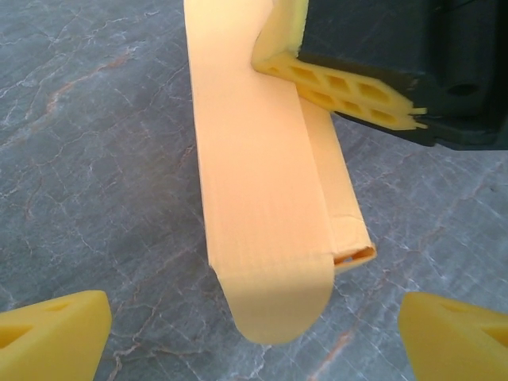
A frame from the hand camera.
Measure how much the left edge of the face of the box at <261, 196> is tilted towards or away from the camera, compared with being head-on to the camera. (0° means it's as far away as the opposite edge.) away from the camera by 3°
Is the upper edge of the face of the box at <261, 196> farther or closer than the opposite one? farther
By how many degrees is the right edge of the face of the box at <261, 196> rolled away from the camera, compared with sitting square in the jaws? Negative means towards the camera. -3
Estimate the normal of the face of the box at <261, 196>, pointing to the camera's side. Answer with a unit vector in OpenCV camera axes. [-0.08, -0.32, -0.95]
